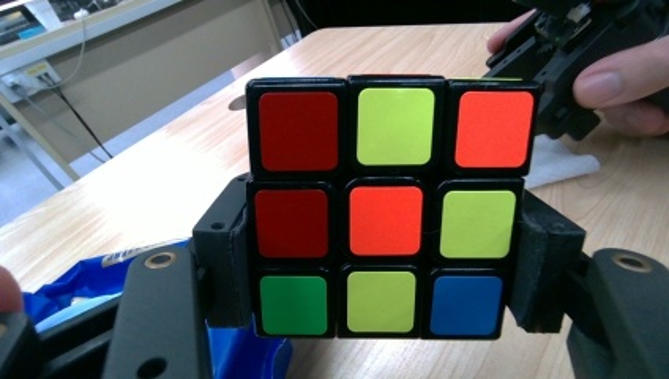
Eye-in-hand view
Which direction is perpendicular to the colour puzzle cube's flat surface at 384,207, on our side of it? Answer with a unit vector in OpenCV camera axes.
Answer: (-0.02, 0.21, -0.98)
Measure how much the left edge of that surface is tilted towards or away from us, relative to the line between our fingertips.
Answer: 1° away
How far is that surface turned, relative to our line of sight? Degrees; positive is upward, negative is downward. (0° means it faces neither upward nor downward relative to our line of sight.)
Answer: -15
